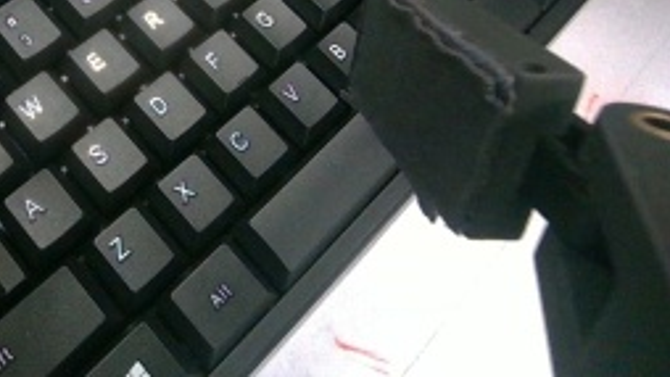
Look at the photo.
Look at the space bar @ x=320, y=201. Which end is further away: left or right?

The right end

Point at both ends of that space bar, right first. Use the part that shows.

x=384, y=136 and x=256, y=264

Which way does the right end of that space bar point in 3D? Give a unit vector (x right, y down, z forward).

x=0.61, y=-0.64, z=0.47

